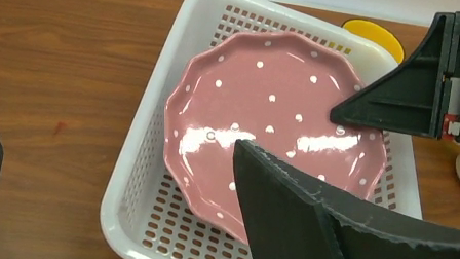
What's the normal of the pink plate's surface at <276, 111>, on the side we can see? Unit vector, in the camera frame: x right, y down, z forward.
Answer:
x=0.10, y=-0.15, z=-0.98
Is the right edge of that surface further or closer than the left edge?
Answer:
Further
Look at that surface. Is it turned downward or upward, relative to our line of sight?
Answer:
Up
